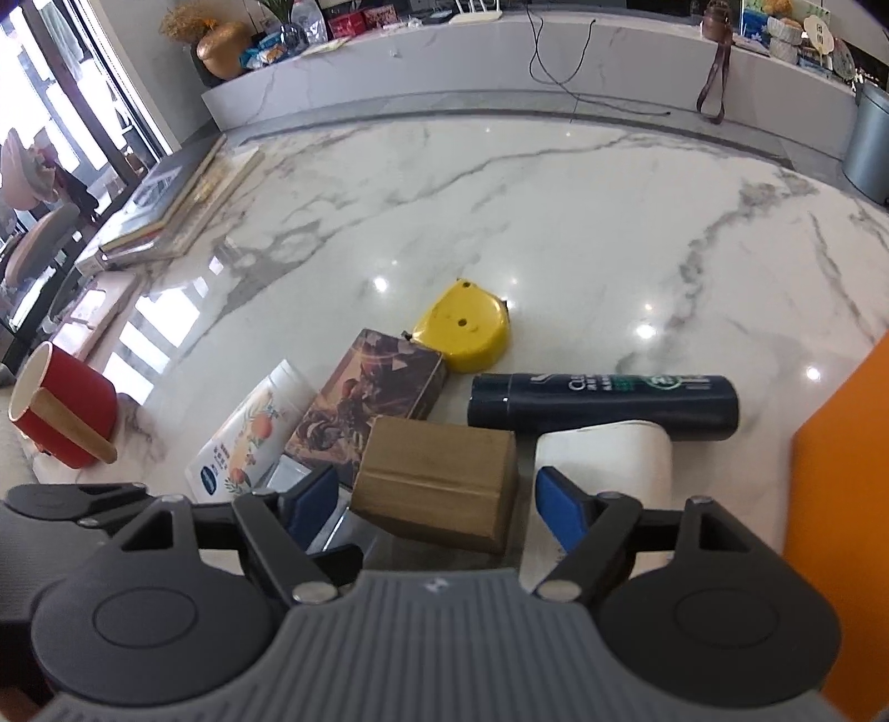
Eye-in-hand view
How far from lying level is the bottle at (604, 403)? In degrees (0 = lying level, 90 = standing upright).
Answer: 1°
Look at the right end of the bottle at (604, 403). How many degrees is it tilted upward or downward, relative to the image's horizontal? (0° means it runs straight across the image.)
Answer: Down by 1°
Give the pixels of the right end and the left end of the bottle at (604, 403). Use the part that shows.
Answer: (739, 404) and (468, 400)
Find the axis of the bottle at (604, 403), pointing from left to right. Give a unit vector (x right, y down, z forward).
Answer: (0.97, 0.01, -0.23)
